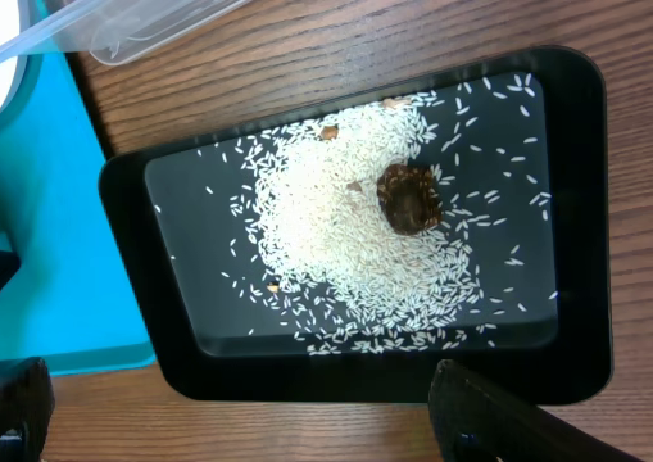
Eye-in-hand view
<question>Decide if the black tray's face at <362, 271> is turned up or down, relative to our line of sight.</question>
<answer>Down.</answer>
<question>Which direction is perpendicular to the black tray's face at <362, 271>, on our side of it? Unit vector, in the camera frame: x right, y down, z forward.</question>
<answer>x=-0.13, y=0.33, z=-0.93</answer>
